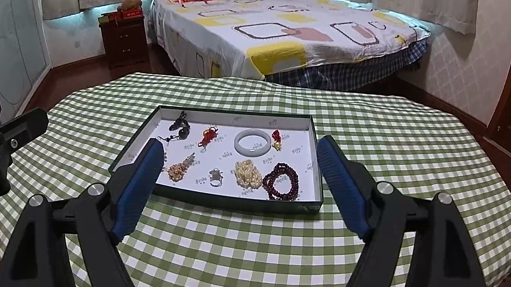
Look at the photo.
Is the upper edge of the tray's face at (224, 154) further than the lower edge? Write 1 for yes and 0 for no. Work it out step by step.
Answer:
Normal (right, down, forward): [0.01, -0.74, -0.67]
Result: 1
